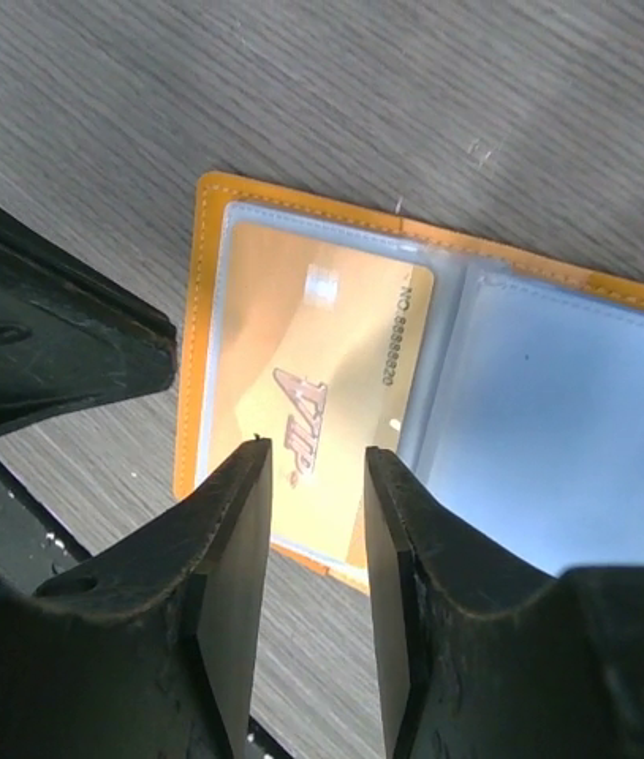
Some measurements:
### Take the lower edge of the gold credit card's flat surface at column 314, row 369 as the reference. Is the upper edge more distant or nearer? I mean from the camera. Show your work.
Normal (right, down, forward): x=-0.50, y=0.23, z=-0.84
Result: nearer

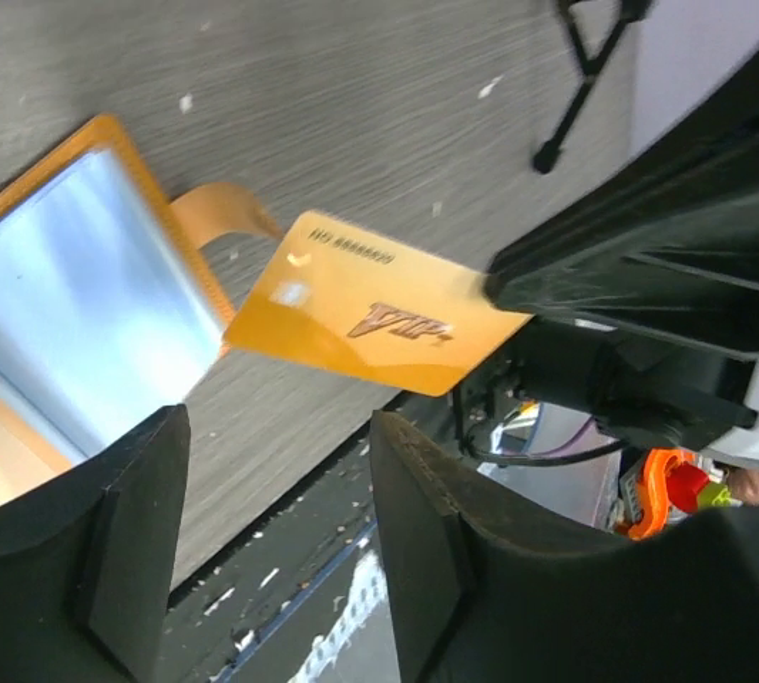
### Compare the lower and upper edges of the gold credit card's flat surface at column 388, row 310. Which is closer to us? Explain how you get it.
Normal (right, down, forward): x=0.24, y=0.73, z=-0.64
Result: upper

